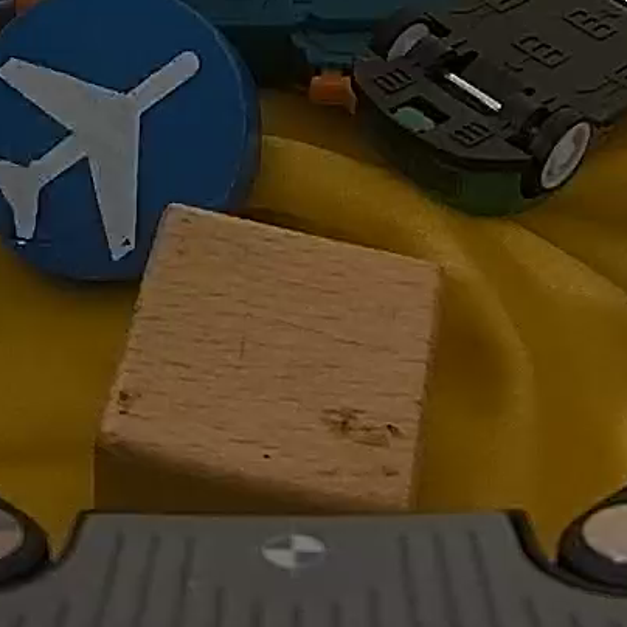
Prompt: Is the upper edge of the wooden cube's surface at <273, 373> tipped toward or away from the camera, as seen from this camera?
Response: Away

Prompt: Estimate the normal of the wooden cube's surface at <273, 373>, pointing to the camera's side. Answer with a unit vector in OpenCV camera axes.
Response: (0.09, -0.46, -0.88)

